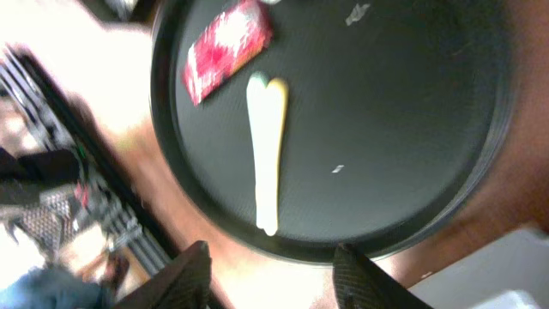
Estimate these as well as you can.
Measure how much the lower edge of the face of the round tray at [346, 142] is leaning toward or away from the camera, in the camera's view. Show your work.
Normal (right, down, forward): (-0.35, 0.21, -0.91)
Result: away by 10 degrees
